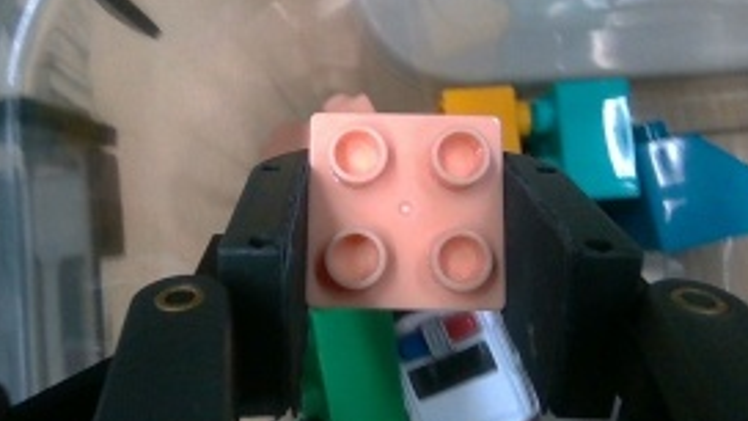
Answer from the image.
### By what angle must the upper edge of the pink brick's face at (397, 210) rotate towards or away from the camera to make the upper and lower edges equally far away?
Turn it towards the camera by 4 degrees

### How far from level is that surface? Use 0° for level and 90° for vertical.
4 degrees

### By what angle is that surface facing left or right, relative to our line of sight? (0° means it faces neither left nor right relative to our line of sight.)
Right by 4 degrees

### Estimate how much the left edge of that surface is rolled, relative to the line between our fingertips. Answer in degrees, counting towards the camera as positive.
-2

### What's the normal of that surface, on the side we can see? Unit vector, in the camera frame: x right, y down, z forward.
(0.03, -0.07, -1.00)

